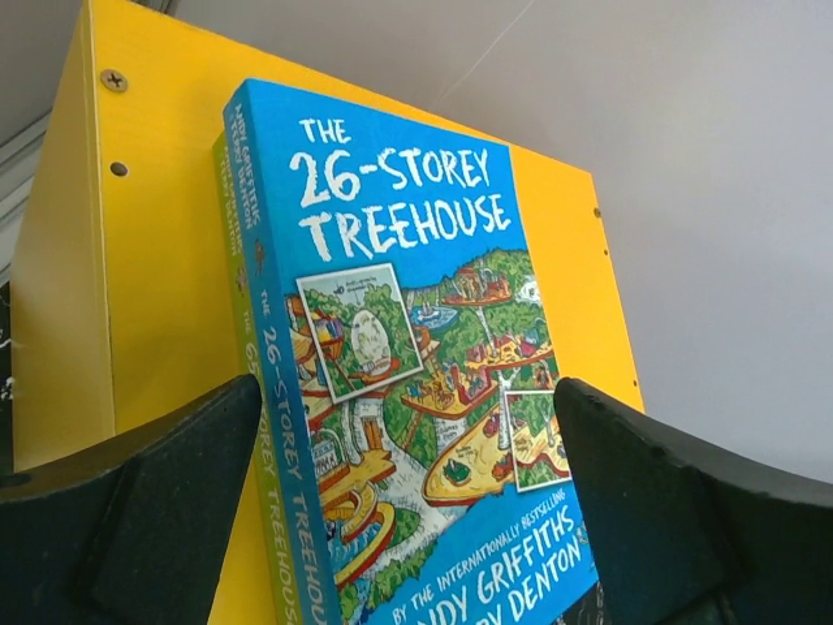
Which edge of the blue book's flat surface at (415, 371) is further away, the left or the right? Right
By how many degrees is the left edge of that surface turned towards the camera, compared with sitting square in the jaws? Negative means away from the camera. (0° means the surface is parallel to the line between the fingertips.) 39
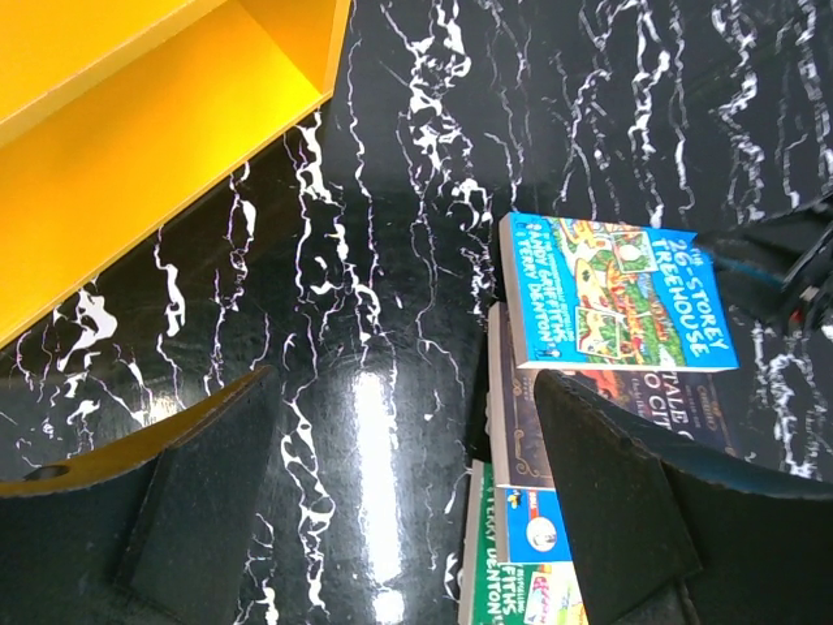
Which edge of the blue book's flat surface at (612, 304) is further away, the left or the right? Right
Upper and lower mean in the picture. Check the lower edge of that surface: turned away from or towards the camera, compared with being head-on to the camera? Towards
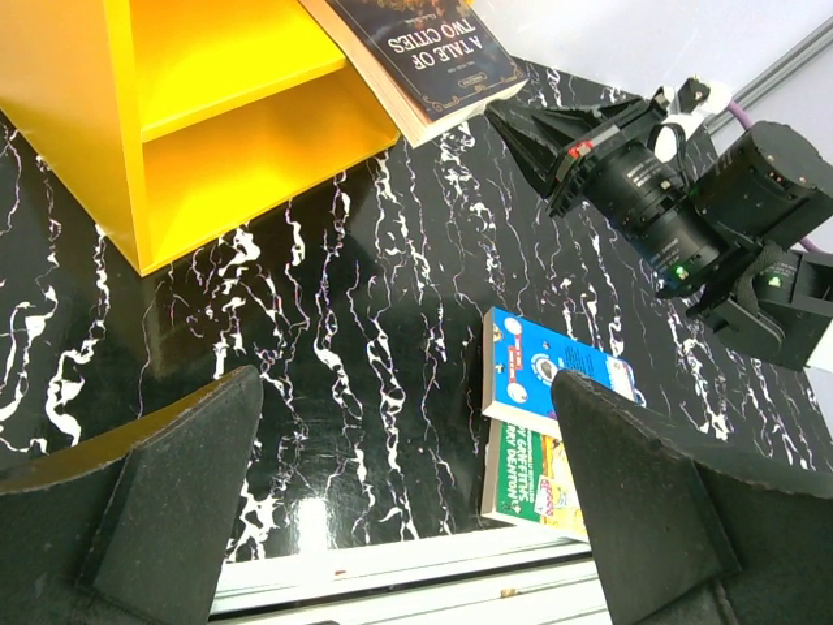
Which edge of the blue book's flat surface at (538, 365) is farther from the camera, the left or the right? Right
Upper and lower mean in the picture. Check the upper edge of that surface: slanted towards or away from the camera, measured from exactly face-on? Away
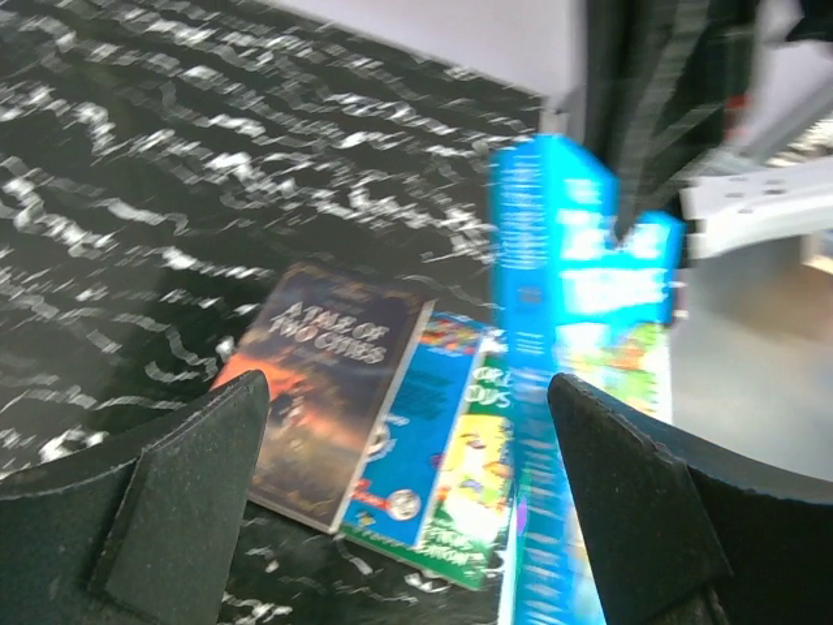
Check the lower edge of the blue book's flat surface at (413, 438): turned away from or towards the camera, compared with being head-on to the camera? Towards
